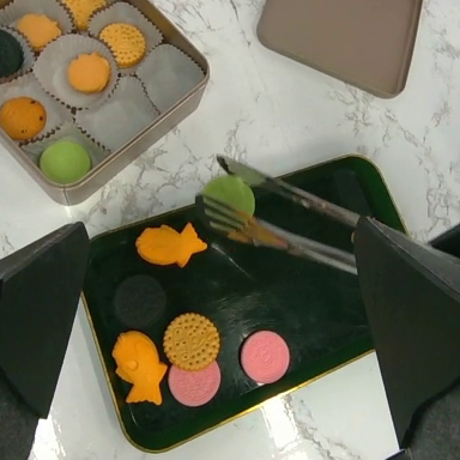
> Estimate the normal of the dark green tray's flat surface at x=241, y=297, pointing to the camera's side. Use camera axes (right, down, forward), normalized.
[0.24, -0.18, -0.95]
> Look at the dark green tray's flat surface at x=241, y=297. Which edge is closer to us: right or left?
The left edge
